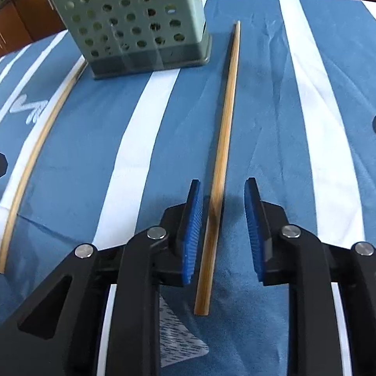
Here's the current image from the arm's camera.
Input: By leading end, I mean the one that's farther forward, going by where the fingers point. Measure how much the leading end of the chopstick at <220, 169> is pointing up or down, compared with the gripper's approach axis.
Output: 38 degrees up
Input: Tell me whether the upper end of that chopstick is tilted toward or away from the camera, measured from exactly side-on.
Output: away from the camera
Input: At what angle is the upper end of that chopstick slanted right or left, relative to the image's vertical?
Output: 7 degrees right
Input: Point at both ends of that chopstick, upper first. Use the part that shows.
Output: <239, 21> and <201, 315>
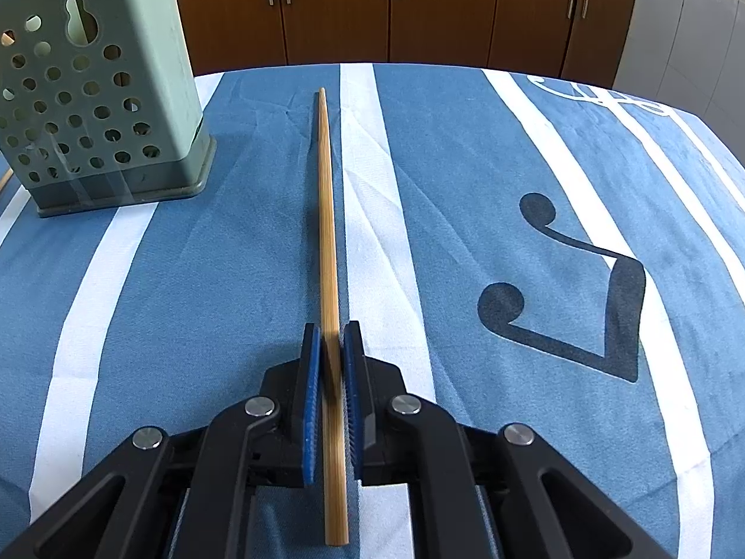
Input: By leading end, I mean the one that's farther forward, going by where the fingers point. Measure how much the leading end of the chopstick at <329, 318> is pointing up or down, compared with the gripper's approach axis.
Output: 35 degrees up
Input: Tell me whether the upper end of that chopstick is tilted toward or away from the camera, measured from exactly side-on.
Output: away from the camera
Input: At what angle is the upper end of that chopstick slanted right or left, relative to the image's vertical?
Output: 2 degrees left
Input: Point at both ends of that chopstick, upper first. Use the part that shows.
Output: <322, 87> and <339, 545>
